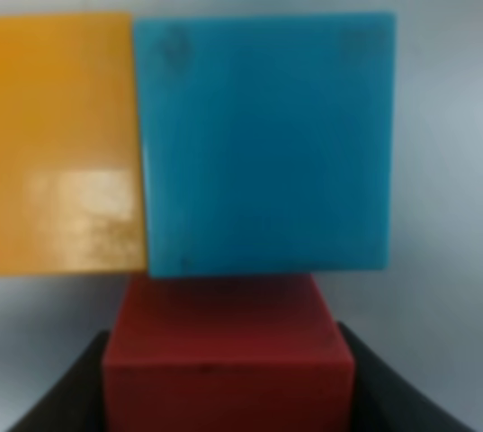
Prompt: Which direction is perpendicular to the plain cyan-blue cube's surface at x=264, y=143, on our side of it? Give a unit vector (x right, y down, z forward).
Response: x=0.08, y=0.14, z=-0.99

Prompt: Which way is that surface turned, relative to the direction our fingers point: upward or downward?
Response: upward

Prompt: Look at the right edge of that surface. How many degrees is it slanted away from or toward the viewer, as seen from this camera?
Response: away from the viewer by 7°

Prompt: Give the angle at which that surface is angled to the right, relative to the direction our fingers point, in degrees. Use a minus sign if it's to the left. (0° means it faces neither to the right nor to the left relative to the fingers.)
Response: -2

